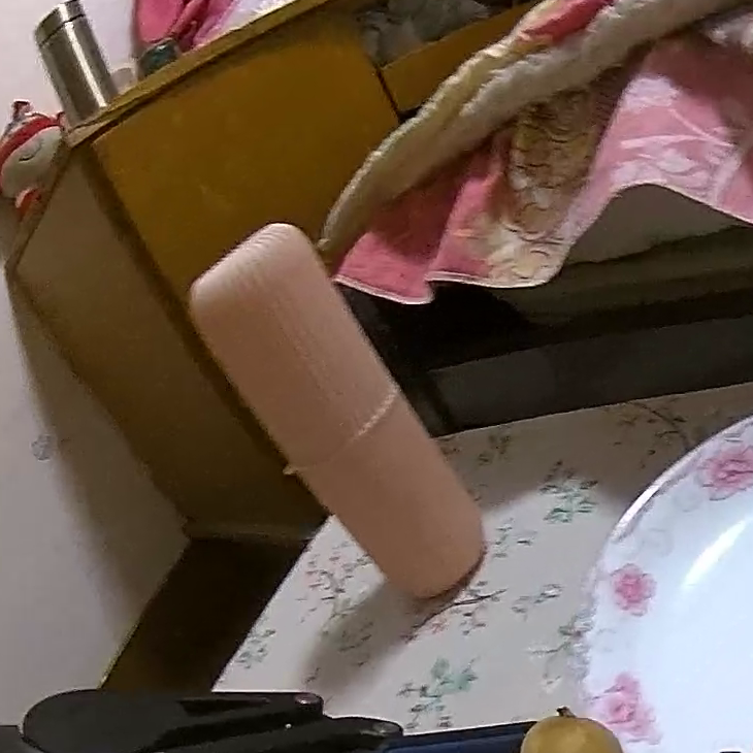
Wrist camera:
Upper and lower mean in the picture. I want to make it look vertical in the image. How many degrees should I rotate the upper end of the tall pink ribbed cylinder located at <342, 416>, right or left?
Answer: turn it 36° right
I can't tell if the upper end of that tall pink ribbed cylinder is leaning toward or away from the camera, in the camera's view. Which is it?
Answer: toward the camera
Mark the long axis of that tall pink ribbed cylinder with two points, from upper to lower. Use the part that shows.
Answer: <232, 251> and <466, 577>
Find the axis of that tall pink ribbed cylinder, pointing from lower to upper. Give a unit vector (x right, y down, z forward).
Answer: [-0.56, -0.78, -0.28]
